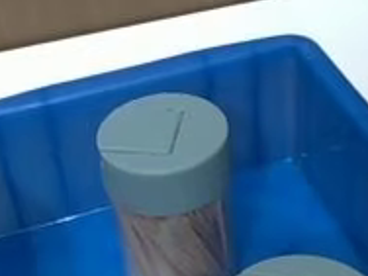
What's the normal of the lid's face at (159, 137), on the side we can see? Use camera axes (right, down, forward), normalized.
[-0.07, -0.78, -0.62]
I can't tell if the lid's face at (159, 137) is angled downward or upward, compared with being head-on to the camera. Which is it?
up
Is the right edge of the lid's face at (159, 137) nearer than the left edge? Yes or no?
yes
